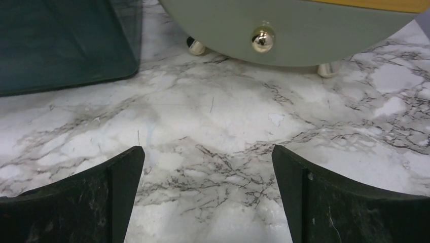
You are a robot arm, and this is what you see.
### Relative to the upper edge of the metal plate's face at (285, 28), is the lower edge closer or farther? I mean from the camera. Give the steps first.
Normal (right, down, forward): (-0.24, 0.87, -0.44)
Result: Farther.

